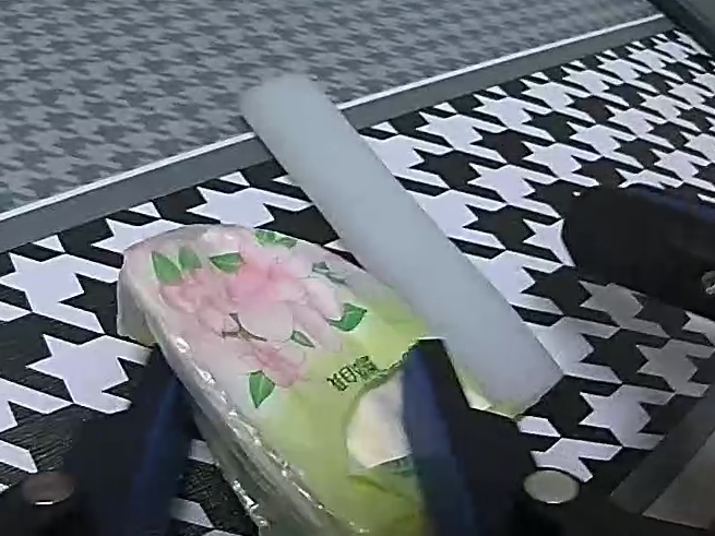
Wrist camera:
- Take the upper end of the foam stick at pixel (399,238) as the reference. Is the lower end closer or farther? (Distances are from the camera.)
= closer
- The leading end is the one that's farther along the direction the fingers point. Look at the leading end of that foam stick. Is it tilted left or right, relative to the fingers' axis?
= left
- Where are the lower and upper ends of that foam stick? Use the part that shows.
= (539,399) and (257,79)
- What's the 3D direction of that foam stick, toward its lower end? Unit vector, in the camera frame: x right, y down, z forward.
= [0.59, 0.72, -0.38]
